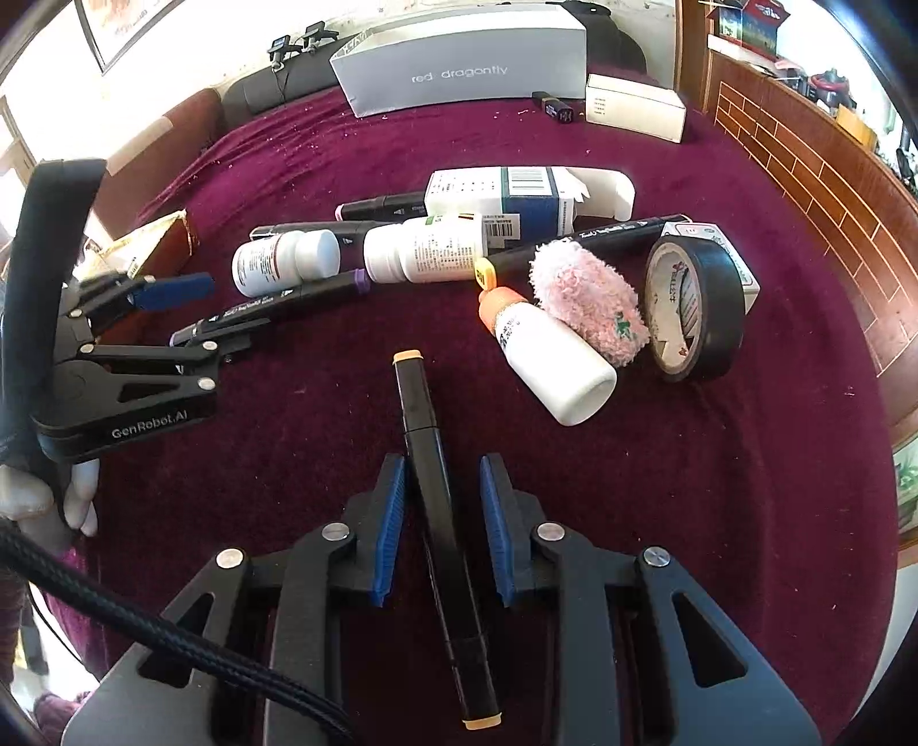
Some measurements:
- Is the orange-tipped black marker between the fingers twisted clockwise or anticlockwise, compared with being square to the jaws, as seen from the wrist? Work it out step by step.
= Ends: upper (406, 350); lower (487, 727)
Axis, lower to upper (right, down, forward): (-0.22, -0.85, 0.48)
Fingers: (-0.05, -0.25, 0.97)
Result: anticlockwise
